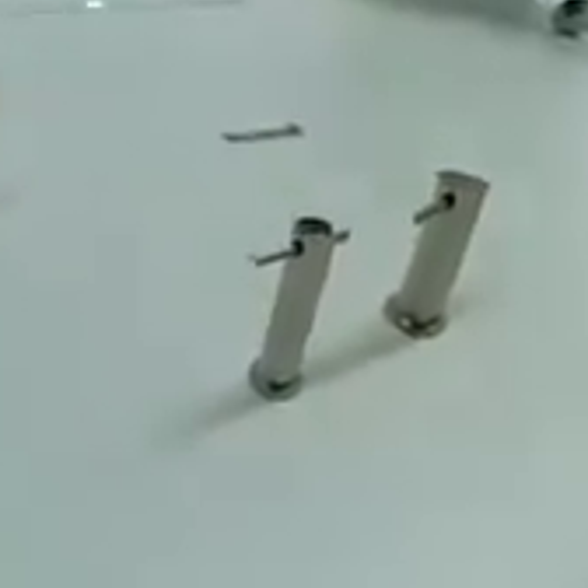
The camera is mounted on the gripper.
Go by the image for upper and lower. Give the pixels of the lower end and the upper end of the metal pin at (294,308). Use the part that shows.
(270,398) and (318,218)
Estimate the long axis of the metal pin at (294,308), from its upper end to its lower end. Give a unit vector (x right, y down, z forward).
[-0.20, 0.78, 0.59]
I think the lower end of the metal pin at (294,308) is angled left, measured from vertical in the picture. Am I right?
yes
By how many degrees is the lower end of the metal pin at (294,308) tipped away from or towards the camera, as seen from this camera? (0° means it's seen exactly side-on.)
away from the camera by 38°
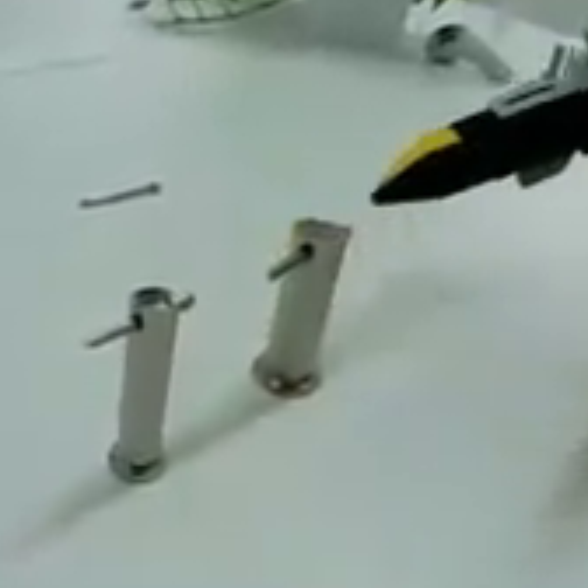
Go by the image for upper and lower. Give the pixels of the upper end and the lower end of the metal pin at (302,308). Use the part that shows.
(321,220) and (283,395)
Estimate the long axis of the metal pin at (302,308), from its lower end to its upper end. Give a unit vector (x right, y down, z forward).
[0.17, -0.83, -0.54]
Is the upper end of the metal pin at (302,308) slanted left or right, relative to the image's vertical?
right
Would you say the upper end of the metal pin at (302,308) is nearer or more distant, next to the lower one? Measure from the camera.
nearer
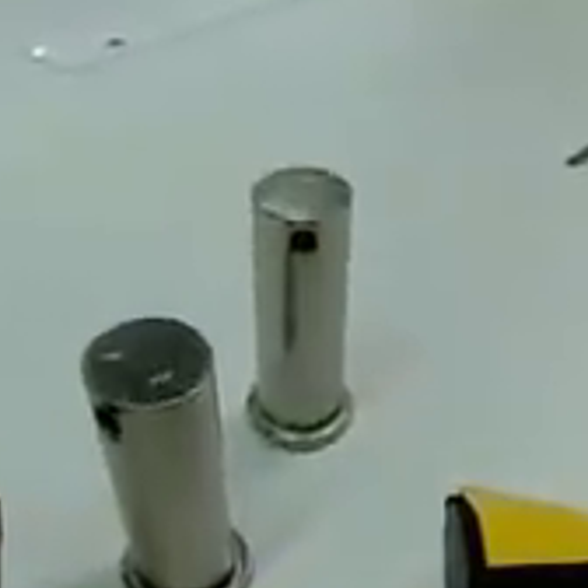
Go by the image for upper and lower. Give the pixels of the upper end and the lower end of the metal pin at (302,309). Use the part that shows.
(302,169) and (298,449)
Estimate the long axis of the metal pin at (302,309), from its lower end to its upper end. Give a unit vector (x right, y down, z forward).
[0.00, -0.77, -0.64]
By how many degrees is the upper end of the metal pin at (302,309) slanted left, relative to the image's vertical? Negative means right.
-1
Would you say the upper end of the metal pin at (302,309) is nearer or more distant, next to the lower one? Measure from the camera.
nearer
